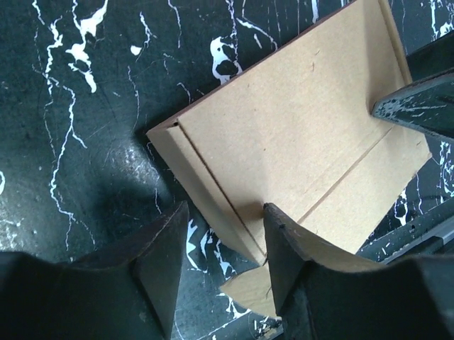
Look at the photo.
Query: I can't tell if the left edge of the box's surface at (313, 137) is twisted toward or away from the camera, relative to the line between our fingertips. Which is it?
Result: Toward the camera
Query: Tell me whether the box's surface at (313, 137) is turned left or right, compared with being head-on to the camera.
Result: Right
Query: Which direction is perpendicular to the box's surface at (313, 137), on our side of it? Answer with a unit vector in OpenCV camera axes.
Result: x=0.47, y=0.03, z=-0.88
